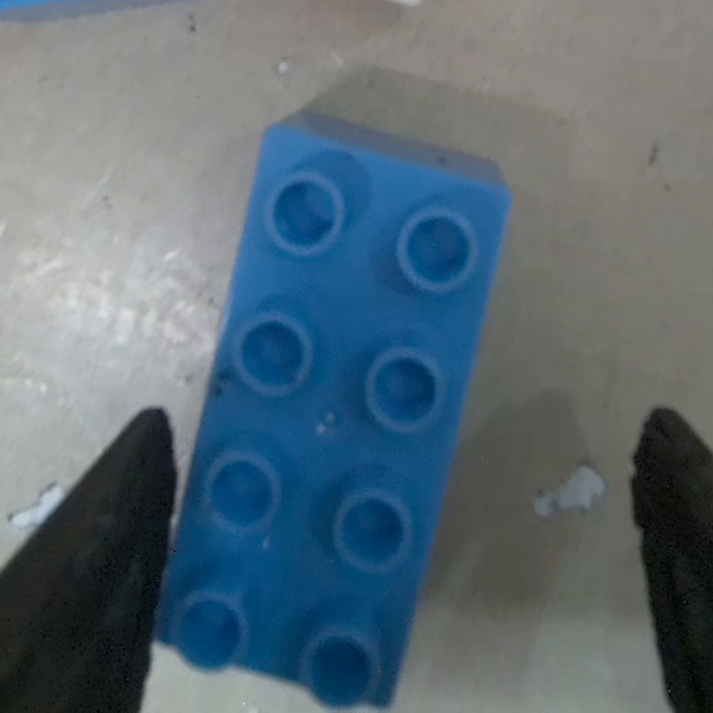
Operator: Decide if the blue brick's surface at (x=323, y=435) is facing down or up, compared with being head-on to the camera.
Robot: Down.
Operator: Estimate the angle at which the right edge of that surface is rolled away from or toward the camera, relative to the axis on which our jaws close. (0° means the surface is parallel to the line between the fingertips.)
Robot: 1 deg toward.
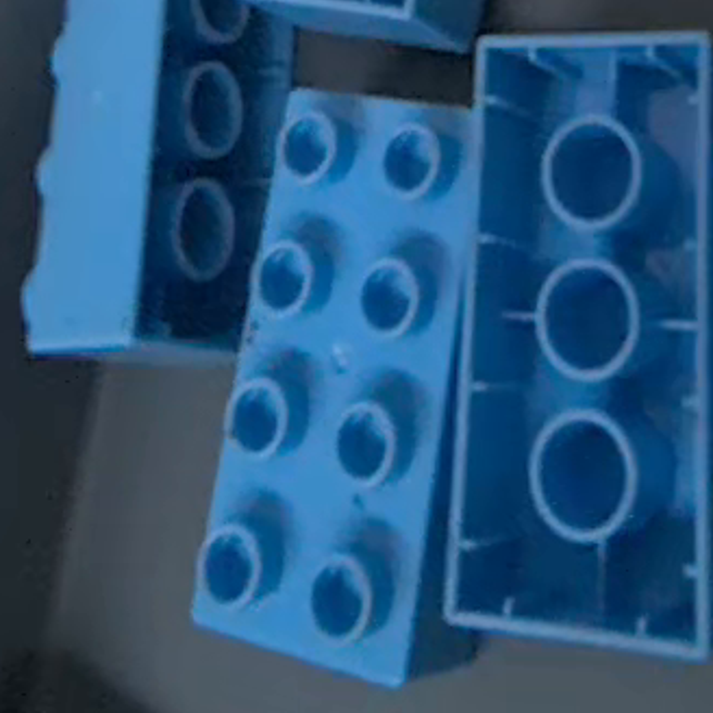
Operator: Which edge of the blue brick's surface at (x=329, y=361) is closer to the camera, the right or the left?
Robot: Right.
